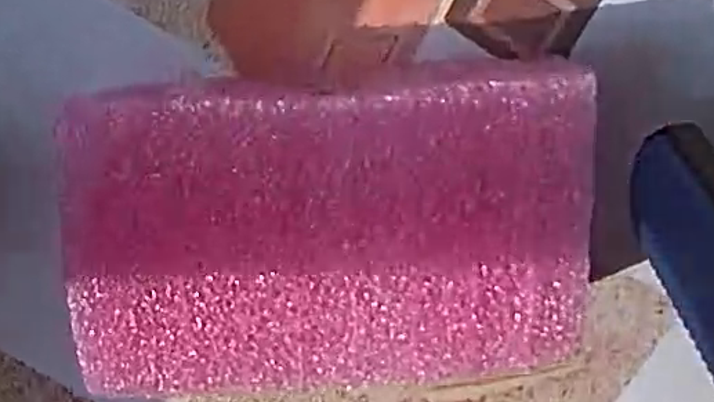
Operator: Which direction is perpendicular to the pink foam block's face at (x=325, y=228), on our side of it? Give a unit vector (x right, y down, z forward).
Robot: [0.05, 0.33, -0.94]
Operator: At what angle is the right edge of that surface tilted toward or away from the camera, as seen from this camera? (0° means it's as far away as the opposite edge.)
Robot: 1 degree away
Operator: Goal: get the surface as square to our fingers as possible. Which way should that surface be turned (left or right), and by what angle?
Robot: turn it 3 degrees right
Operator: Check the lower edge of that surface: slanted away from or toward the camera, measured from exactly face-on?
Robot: away
